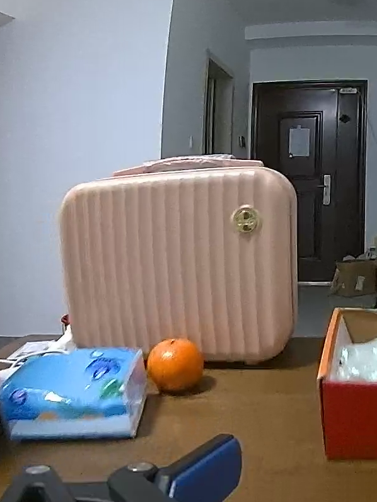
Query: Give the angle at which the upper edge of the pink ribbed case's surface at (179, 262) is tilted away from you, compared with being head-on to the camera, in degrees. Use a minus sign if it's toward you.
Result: -9
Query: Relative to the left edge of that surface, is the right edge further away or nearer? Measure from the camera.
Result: nearer
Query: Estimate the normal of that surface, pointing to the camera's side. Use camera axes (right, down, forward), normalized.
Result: [-0.30, 0.12, -0.95]
